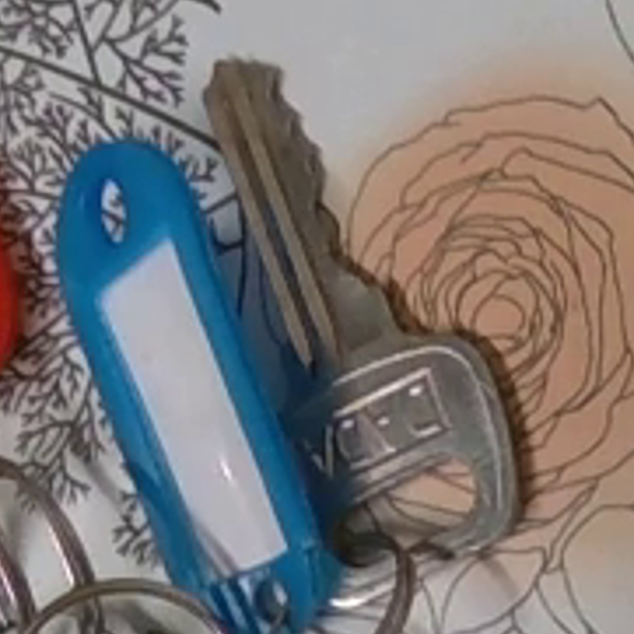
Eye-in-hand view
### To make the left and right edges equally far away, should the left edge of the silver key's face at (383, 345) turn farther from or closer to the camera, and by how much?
turn it 29 deg closer to the camera

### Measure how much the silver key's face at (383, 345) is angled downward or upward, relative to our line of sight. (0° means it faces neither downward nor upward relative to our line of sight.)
8 deg up

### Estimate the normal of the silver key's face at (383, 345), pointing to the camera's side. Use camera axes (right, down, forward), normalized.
[-0.52, -0.14, -0.84]

